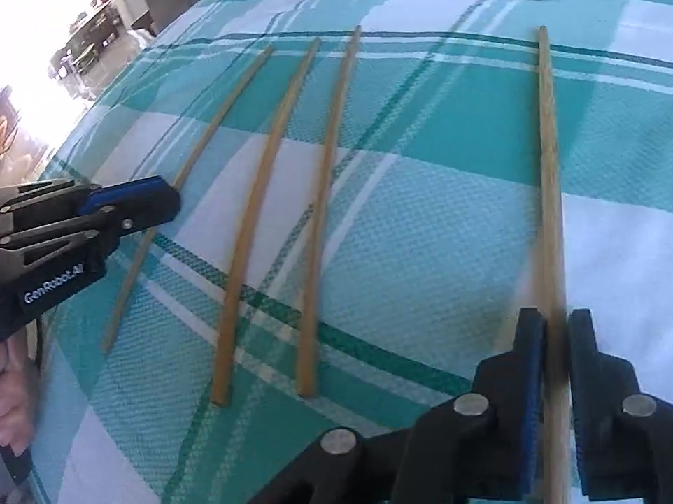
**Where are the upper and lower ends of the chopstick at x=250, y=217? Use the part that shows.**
x=317, y=38 and x=219, y=406

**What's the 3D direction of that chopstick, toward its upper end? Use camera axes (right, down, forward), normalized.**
[0.10, -0.83, 0.54]

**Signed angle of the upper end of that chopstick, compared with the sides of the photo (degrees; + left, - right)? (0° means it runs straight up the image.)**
-15

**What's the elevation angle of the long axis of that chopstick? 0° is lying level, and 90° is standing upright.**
1°.

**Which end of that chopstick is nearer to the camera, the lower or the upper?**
The lower end.

